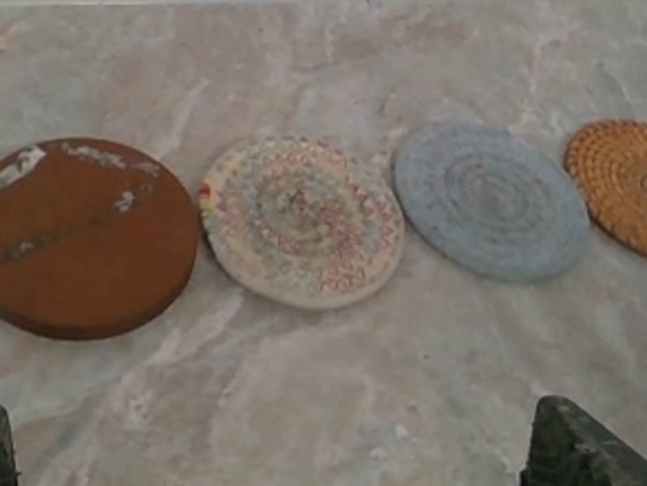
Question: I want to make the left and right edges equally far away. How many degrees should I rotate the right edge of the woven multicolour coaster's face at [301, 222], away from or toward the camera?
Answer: turn it toward the camera by 16 degrees

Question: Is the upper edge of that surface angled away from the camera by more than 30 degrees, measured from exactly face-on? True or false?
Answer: true

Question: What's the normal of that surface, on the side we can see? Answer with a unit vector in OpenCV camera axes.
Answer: (0.24, -0.60, -0.77)

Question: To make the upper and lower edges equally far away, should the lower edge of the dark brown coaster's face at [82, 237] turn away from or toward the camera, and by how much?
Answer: turn it away from the camera by 37 degrees

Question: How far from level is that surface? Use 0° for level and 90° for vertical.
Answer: 0 degrees

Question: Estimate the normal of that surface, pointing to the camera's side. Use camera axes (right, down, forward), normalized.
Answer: (0.23, -0.59, -0.77)

